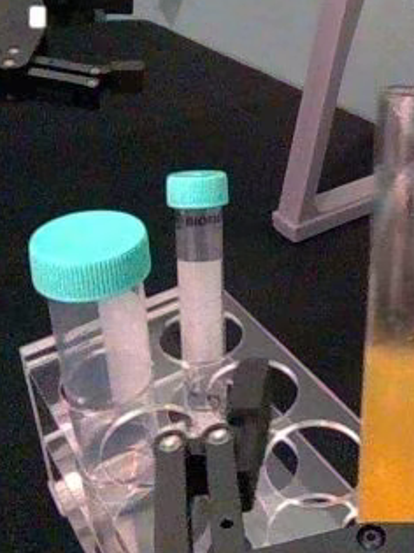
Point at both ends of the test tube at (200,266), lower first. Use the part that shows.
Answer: (201,365) and (200,171)
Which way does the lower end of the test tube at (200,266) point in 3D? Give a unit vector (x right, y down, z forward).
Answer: [0.02, 0.96, 0.29]
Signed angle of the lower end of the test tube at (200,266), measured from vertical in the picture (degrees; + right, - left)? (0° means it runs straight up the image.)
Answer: 0
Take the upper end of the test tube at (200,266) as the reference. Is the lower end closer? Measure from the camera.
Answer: Nope.
